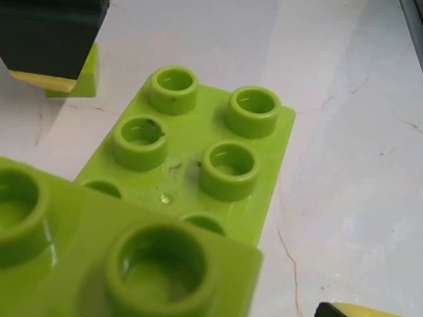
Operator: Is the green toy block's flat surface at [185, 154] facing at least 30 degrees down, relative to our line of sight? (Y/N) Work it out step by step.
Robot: Normal (right, down, forward): (0.15, -0.65, -0.74)
Result: N
